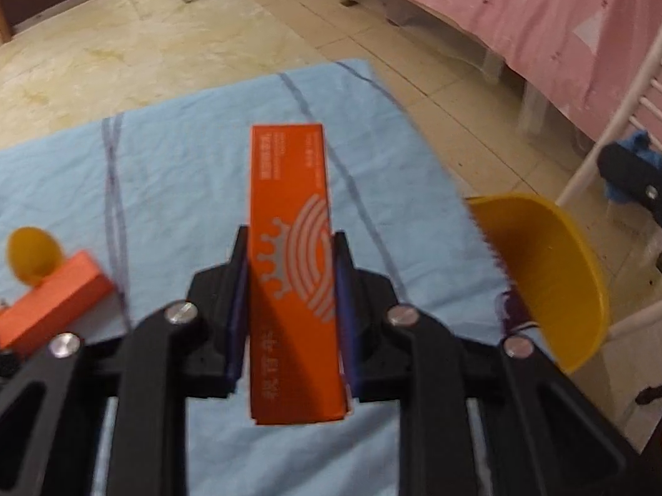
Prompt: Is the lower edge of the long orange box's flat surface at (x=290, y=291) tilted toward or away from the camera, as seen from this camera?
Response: toward

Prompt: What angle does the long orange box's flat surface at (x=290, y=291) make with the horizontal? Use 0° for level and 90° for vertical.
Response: 10 deg

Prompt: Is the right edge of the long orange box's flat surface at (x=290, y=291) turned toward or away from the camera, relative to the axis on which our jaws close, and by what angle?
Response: 0 deg

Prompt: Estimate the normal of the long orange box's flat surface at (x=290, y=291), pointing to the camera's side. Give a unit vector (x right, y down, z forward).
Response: x=0.11, y=-0.31, z=-0.94

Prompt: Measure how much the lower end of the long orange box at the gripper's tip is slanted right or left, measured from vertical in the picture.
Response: right by 2 deg

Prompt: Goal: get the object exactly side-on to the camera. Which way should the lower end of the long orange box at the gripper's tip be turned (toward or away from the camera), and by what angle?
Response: turn it away from the camera by 16 deg

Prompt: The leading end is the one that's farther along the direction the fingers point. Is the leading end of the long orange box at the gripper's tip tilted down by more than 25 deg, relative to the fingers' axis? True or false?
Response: false

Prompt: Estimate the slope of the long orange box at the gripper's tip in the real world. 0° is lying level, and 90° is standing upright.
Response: 10 deg

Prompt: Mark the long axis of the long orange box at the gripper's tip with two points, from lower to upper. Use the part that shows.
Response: (x=295, y=425) and (x=284, y=123)

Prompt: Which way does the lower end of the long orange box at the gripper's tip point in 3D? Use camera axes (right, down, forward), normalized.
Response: x=0.08, y=0.95, z=-0.30

